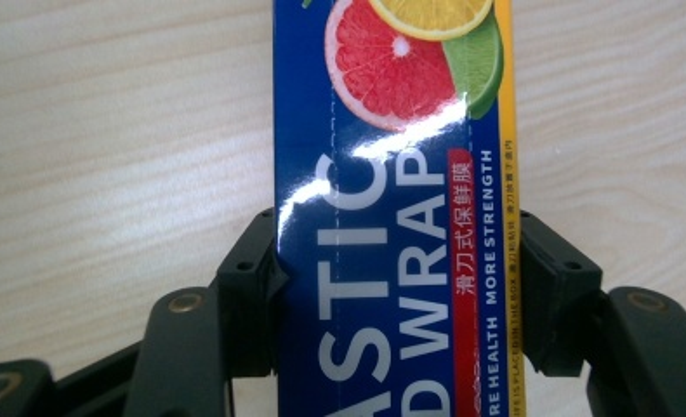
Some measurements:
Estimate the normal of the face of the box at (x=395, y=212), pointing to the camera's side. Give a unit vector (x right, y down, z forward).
[0.02, -0.05, -1.00]
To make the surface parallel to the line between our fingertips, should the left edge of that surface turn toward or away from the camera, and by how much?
turn it away from the camera by 3°
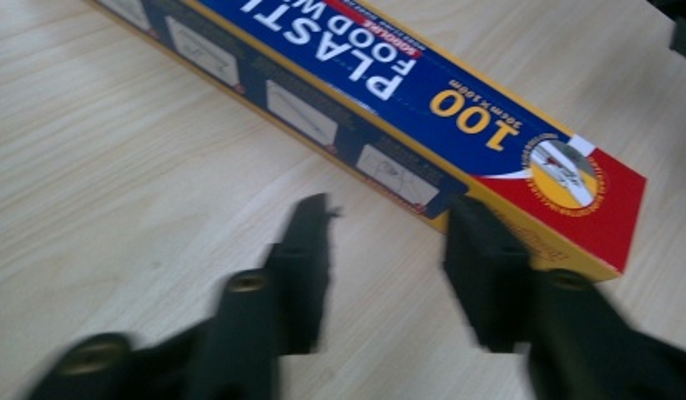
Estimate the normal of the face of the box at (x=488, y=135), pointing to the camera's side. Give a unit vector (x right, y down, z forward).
[0.17, -0.34, -0.92]
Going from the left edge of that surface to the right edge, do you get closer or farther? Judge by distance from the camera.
farther
